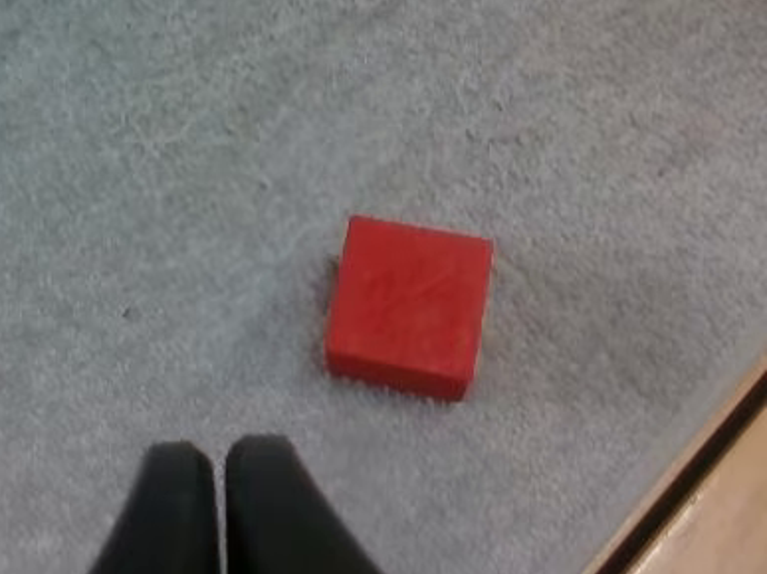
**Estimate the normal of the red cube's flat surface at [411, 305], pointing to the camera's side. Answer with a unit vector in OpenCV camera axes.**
[0.00, -0.20, -0.98]

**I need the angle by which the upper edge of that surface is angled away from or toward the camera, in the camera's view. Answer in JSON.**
{"direction": "away", "degrees": 11}

